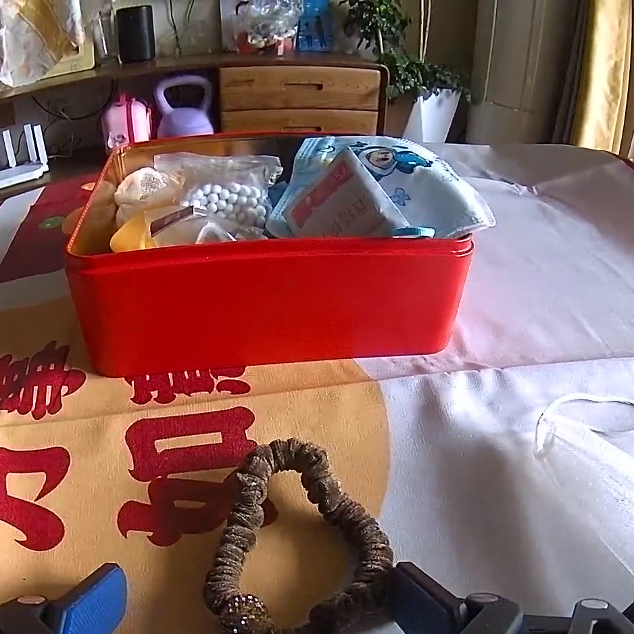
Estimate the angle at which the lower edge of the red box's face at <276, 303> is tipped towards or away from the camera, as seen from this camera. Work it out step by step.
Normal (right, down, forward): (0.19, 0.56, -0.81)
Result: Away by 33 deg.
